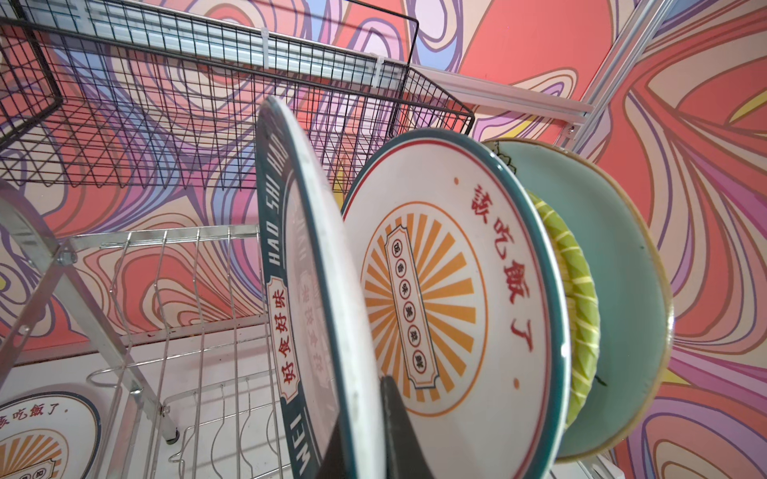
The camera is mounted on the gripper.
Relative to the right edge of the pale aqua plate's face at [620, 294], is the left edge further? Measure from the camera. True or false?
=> true
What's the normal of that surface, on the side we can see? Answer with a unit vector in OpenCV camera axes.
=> (-0.87, -0.06, -0.49)
